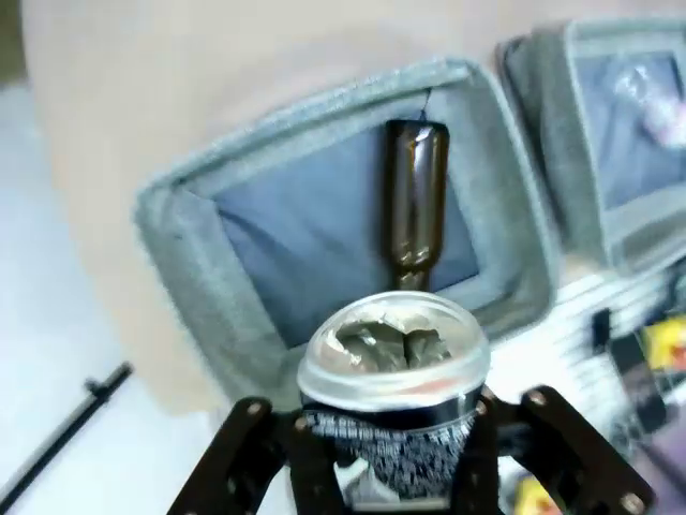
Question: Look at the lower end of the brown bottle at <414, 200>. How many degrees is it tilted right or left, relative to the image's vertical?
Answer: left by 1 degree

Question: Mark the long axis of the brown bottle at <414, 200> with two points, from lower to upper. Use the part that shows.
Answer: <411, 289> and <415, 111>

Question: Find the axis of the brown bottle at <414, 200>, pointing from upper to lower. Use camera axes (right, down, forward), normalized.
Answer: x=0.01, y=0.97, z=0.25

